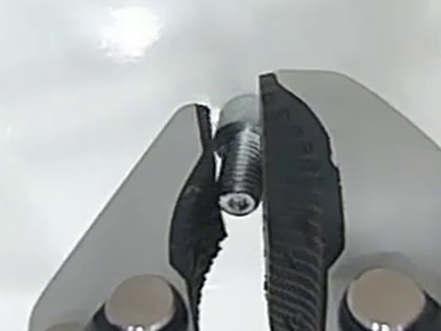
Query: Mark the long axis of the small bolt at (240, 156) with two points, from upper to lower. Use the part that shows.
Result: (242, 94) and (237, 218)
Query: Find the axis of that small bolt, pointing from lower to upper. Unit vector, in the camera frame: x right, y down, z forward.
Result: (0.04, -0.82, 0.57)
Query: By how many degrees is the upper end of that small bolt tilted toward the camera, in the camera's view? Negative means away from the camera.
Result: -36
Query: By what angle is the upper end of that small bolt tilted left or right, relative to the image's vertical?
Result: right by 2 degrees
